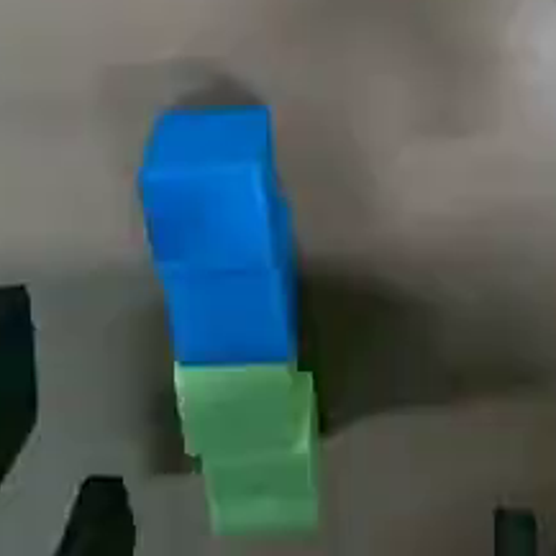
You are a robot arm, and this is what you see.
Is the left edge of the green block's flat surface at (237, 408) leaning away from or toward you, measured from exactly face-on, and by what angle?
4° away from me

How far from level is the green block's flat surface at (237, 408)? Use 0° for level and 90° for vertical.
5°

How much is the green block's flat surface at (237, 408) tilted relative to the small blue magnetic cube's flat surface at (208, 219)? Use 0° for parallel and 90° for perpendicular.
6°

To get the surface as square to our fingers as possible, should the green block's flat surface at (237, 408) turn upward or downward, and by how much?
turn it 17° upward

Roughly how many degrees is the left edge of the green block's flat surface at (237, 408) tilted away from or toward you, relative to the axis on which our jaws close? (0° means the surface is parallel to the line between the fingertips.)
3° toward me

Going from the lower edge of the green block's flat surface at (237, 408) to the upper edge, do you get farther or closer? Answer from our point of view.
closer

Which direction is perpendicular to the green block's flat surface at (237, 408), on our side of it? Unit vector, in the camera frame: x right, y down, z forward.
(-0.02, 0.67, -0.74)

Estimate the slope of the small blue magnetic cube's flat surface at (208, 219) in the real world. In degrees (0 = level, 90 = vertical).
1°

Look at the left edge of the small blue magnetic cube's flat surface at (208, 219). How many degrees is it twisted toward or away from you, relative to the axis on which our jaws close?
2° toward me

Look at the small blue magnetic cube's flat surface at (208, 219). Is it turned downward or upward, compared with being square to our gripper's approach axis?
downward

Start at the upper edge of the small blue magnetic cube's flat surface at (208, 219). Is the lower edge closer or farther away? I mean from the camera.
farther away

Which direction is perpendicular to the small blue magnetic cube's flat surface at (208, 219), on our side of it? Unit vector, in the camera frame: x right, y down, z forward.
(-0.05, 0.59, -0.81)

